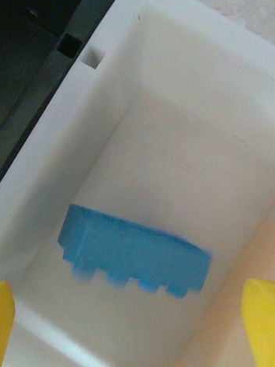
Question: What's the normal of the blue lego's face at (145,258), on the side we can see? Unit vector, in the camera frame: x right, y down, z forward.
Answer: x=0.19, y=0.00, z=-0.98

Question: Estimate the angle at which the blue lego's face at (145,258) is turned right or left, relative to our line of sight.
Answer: 13° right

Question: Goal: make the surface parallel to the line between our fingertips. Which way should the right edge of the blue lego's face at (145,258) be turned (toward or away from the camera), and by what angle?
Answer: turn it 9° toward the camera

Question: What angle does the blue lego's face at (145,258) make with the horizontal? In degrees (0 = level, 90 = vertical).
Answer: 12°

